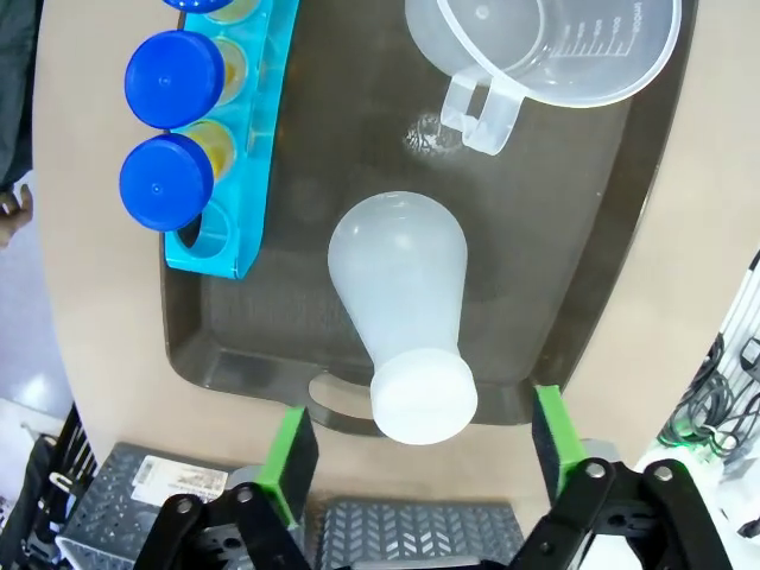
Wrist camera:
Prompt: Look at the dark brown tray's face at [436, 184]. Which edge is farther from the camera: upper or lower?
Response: lower

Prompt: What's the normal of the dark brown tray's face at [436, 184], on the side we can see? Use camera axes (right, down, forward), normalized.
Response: (0.04, 0.46, -0.89)

